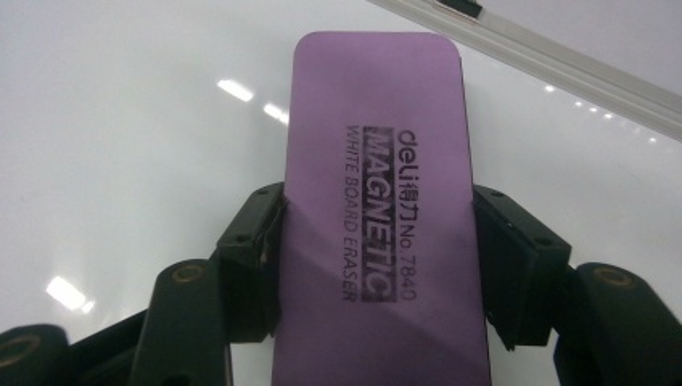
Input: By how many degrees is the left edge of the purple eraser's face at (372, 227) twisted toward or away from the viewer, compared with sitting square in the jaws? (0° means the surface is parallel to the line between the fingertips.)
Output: away from the viewer by 2 deg
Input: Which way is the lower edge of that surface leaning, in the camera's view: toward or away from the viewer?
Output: toward the viewer
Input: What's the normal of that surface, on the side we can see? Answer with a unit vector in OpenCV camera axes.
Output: x=-0.02, y=-0.27, z=-0.96
